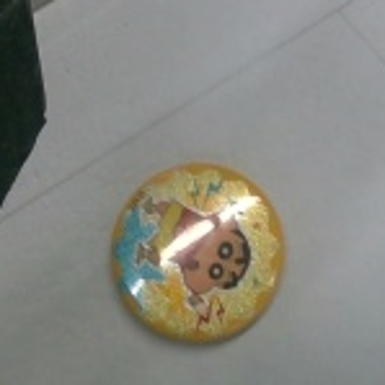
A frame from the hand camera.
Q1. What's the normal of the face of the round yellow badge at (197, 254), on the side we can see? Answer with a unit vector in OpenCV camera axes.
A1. (-0.03, -0.23, -0.97)

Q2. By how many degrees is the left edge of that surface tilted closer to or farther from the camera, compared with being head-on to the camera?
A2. 1 deg farther from the camera

